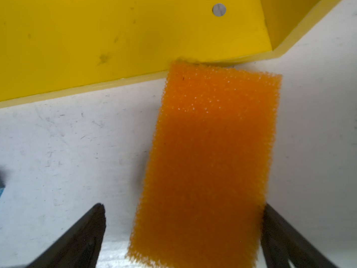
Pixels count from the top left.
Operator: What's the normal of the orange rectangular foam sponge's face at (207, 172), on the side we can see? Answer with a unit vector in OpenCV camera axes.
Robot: (-0.05, -0.05, -1.00)
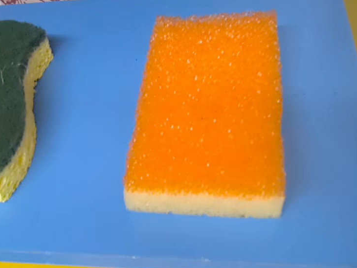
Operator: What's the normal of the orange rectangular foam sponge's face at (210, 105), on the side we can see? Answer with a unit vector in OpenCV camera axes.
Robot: (-0.08, -0.69, -0.72)
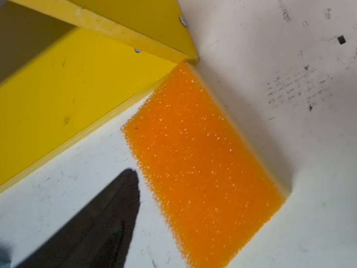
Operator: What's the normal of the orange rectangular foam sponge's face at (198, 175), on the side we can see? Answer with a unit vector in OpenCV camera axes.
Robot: (-0.60, 0.01, -0.80)
